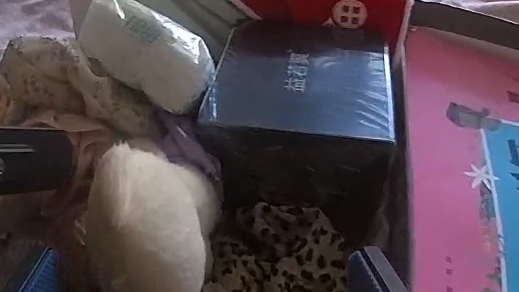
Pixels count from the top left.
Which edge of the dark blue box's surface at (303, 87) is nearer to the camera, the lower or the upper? the lower edge
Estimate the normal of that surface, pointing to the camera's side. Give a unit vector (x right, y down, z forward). x=-0.01, y=-0.68, z=-0.73
